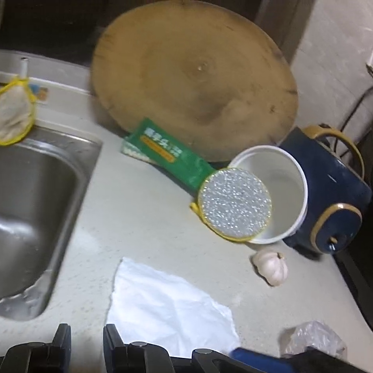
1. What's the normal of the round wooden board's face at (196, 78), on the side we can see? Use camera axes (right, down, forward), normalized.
x=0.12, y=0.18, z=-0.98
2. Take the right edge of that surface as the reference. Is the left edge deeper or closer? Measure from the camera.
Closer.
